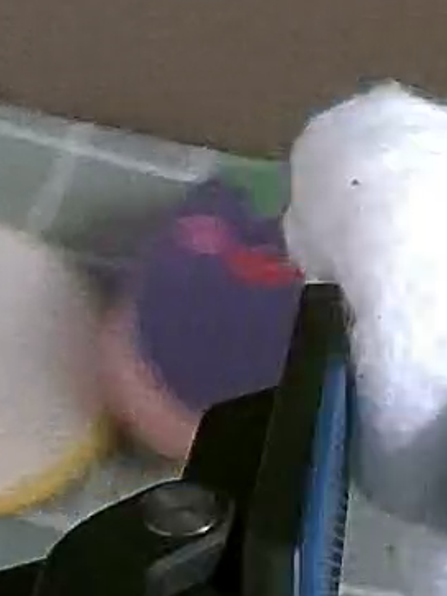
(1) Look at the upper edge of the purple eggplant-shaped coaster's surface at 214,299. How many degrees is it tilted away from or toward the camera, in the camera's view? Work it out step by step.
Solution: Normal (right, down, forward): x=0.28, y=-0.56, z=-0.78
Result: away by 36 deg
